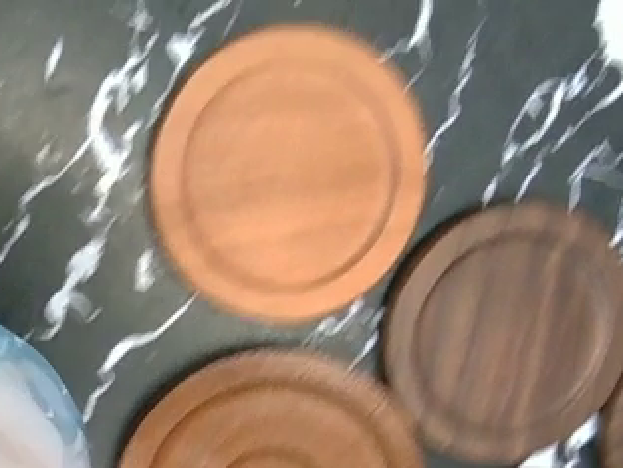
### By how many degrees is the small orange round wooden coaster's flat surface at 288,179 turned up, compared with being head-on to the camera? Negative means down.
4

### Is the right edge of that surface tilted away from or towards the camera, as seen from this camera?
Away from the camera

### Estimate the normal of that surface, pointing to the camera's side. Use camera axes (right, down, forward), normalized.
[0.29, -0.02, -0.96]

